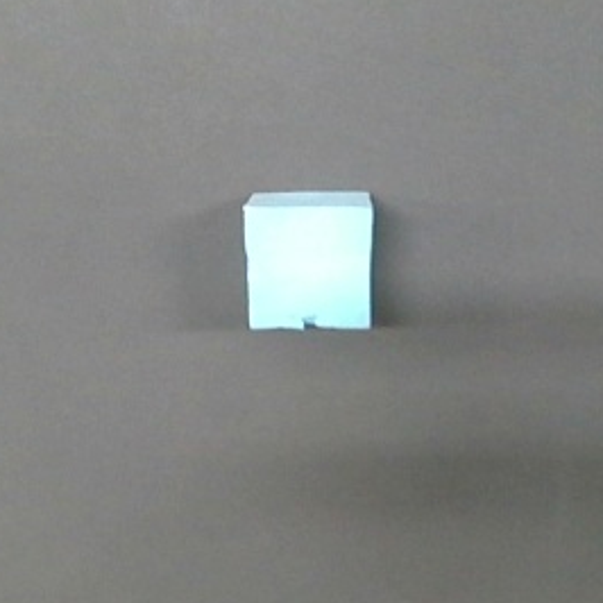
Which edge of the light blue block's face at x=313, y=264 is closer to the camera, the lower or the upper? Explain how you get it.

Normal (right, down, forward): [-0.04, 0.18, -0.98]
Result: Upper.

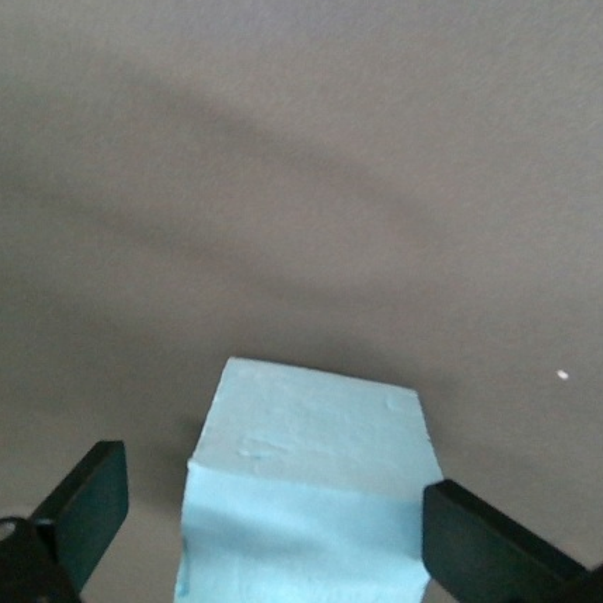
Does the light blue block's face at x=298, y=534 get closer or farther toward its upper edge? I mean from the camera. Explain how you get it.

Normal (right, down, forward): [0.03, 0.22, -0.97]
Result: Closer.

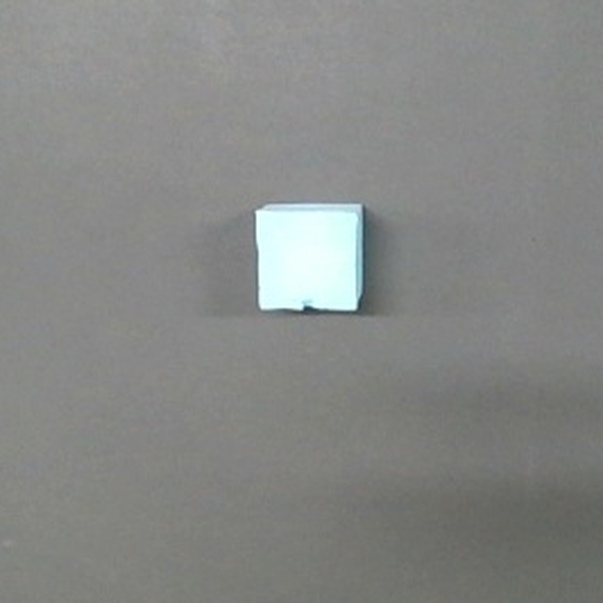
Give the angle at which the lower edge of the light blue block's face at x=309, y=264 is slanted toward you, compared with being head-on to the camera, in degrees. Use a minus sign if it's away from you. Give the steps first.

Normal (right, down, forward): [-0.17, 0.12, -0.98]
Result: -4

